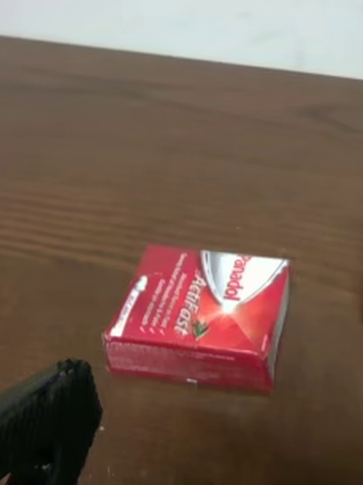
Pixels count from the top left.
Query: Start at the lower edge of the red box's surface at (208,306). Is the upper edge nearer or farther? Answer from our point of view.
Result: farther
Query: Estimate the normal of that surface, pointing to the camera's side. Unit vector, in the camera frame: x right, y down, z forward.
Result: x=-0.11, y=-0.71, z=-0.69
